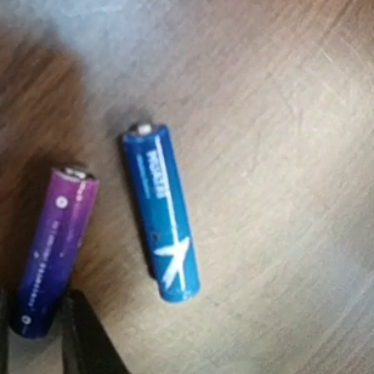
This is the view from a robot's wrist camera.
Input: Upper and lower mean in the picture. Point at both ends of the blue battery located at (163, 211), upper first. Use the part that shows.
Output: (142, 123) and (181, 301)
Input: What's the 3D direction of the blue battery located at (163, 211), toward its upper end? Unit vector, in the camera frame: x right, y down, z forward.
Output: x=-0.21, y=-0.92, z=-0.32
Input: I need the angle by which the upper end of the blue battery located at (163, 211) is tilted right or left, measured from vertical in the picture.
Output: 12° left
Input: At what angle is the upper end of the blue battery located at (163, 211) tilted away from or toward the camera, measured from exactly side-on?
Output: 22° toward
